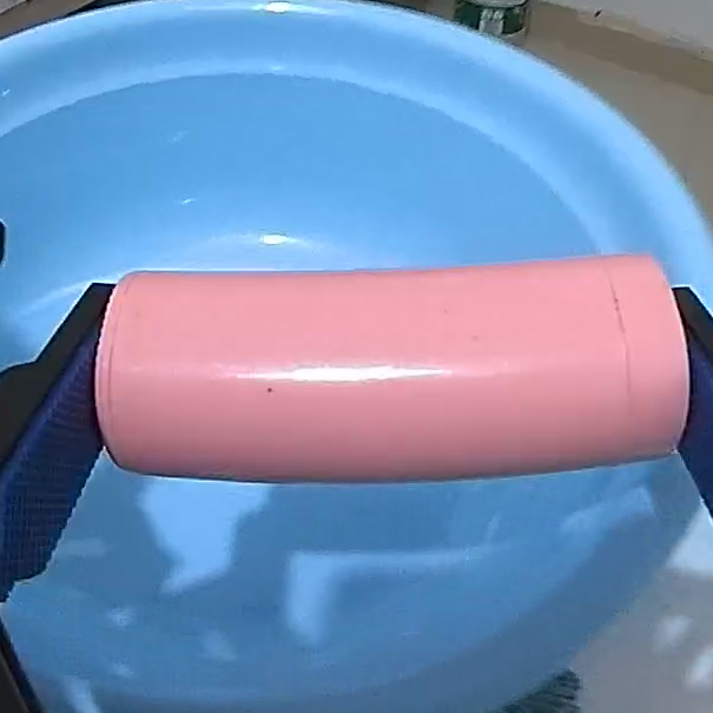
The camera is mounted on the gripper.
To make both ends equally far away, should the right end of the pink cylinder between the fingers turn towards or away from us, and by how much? Turn it 4° away from us.
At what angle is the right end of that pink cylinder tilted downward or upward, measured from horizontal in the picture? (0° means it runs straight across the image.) 1° up.
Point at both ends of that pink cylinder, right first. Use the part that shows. [687, 359] and [96, 367]
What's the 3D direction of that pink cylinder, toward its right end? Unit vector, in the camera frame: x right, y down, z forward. x=0.99, y=-0.01, z=-0.11
